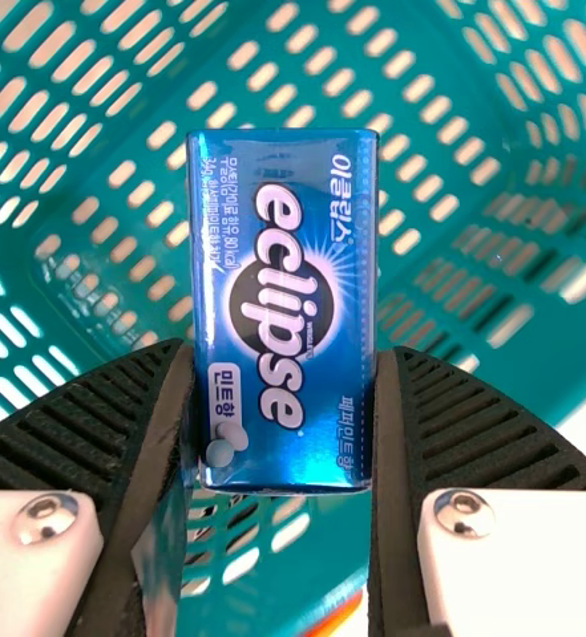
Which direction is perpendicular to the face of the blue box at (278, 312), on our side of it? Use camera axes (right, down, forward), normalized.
(-0.07, 0.16, -0.98)
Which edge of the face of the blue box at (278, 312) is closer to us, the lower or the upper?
Upper.
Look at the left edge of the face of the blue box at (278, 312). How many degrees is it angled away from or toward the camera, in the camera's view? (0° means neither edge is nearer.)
6° away.
